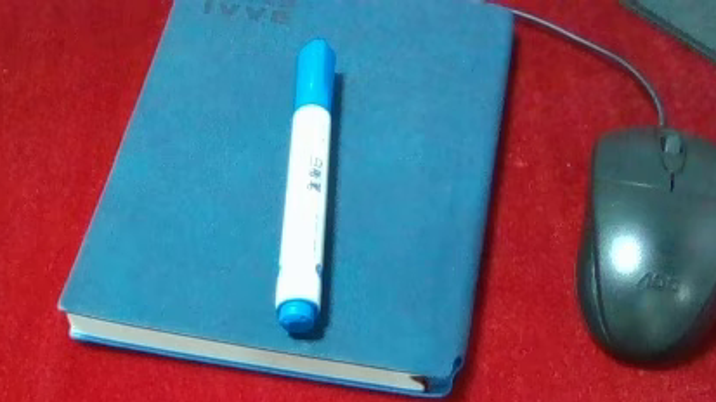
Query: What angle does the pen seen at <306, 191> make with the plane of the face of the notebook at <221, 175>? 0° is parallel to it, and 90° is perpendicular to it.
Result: 0 deg
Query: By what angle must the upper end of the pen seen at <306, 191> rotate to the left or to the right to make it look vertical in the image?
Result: turn it to the left by 5 deg
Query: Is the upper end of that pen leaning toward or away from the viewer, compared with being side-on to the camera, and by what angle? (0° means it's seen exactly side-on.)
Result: away from the viewer by 43 deg
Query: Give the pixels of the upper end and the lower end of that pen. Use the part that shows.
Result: <319, 39> and <295, 333>
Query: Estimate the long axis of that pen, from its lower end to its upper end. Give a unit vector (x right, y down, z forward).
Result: (0.03, -0.74, 0.67)
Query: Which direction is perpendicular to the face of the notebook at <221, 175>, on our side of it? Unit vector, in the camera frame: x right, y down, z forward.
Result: (0.07, -0.66, -0.75)
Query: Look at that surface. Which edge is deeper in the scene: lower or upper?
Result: the upper edge
